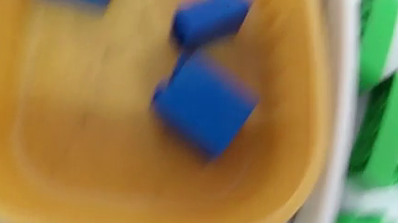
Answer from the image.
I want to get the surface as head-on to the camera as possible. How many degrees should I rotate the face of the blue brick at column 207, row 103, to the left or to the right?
Turn it left by 9 deg
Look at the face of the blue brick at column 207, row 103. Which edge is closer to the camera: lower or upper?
Lower
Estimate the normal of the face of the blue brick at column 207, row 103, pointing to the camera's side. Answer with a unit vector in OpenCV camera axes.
[0.13, -0.22, -0.97]
